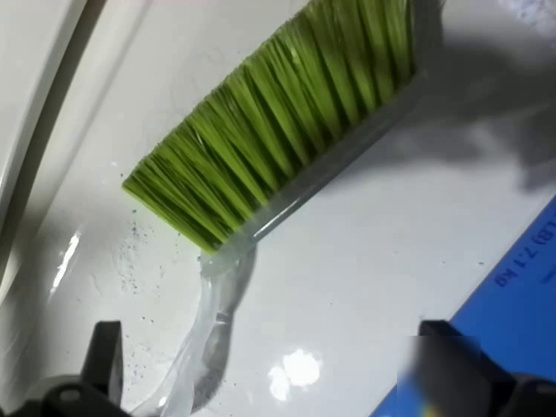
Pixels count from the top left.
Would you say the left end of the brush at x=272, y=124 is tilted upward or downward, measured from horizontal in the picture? Down
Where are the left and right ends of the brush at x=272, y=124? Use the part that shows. x=151, y=222 and x=417, y=6
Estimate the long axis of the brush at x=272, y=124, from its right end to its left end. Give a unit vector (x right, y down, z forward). x=-0.79, y=0.60, z=0.12
